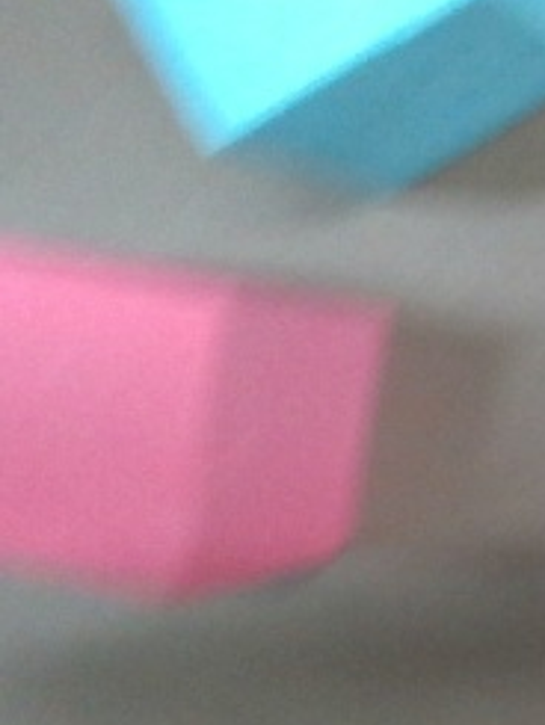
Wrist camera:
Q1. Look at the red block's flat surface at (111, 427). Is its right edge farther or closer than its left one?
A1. closer

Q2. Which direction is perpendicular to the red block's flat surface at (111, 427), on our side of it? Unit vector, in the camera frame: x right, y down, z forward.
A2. [-0.50, -0.02, -0.86]

